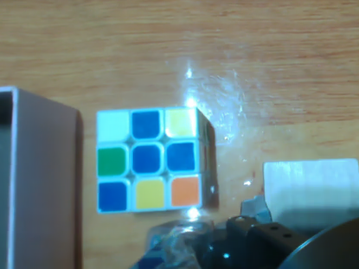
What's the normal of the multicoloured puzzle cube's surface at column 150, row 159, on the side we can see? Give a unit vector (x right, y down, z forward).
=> (-0.17, -0.10, -0.98)
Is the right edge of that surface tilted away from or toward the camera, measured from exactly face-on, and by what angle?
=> 14° toward the camera
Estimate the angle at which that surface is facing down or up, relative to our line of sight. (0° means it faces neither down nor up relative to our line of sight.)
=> 2° up
